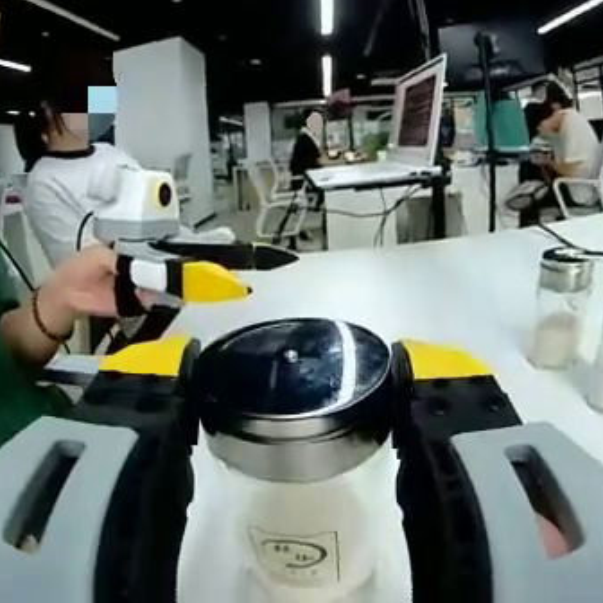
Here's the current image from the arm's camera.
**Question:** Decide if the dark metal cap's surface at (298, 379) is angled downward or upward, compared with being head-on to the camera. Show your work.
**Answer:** Normal (right, down, forward): (-0.05, -0.81, -0.58)
Result: up

